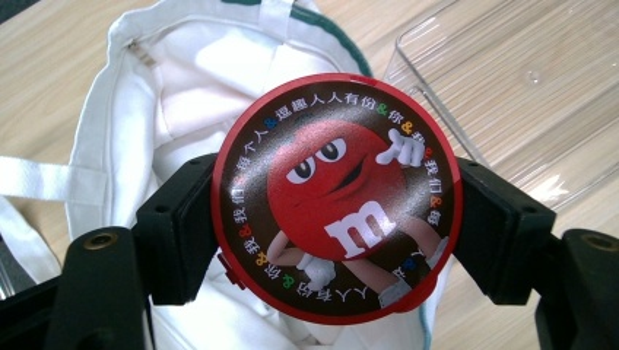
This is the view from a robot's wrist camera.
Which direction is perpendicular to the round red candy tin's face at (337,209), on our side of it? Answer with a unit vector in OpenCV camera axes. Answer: [0.00, -0.02, -1.00]
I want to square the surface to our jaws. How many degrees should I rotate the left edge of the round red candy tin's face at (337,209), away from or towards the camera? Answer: 0°.
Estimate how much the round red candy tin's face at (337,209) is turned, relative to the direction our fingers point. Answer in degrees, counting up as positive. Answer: 19
